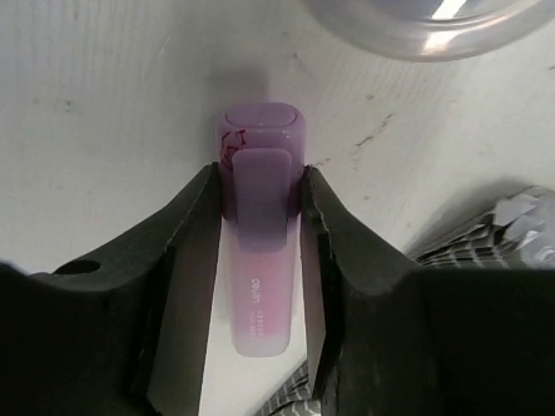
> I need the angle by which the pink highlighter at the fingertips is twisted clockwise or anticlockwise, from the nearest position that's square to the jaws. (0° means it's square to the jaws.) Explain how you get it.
Ends: upper (x=263, y=103); lower (x=261, y=356)
Axis, lower to upper (right, down, forward): (0.02, -0.75, -0.66)
Fingers: (0.01, -0.87, 0.49)
Result: 1 degree clockwise.
